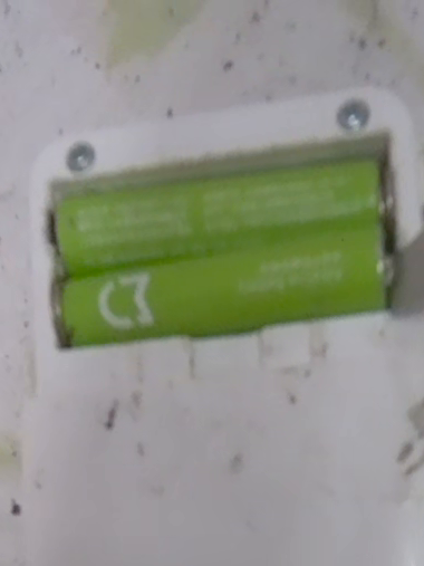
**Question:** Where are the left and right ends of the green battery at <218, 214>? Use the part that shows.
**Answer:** <55, 244> and <381, 185>

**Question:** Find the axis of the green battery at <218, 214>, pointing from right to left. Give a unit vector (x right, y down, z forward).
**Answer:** x=-0.97, y=0.16, z=0.16

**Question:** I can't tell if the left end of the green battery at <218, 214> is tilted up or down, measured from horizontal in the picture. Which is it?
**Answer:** down

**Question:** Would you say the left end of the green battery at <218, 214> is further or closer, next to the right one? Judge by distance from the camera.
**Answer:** further

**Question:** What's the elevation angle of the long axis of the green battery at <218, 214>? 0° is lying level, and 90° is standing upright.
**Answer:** 17 deg

